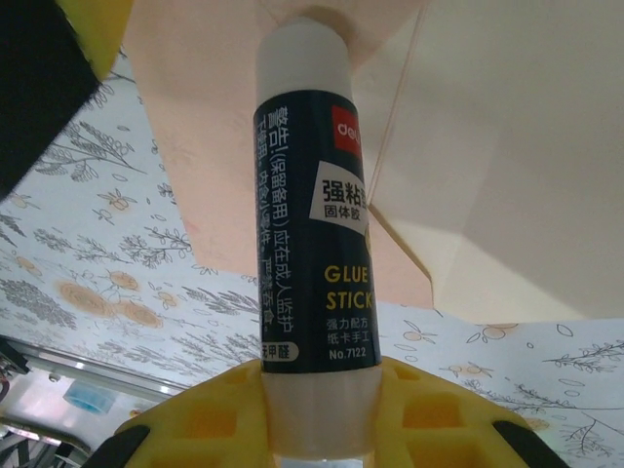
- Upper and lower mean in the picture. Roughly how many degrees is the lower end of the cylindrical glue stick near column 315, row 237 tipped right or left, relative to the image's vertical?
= 4° right
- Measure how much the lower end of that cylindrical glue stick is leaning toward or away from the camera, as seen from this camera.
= 11° toward the camera
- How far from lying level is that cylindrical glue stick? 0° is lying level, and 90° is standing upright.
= 51°
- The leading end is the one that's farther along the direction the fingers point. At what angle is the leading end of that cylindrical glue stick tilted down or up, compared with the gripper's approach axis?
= 56° up
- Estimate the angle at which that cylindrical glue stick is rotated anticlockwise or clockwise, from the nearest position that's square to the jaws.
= 3° anticlockwise
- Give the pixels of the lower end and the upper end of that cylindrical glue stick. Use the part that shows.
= column 328, row 459 and column 301, row 18
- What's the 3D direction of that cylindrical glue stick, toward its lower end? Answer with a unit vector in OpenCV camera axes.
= (0.06, 0.99, -0.16)
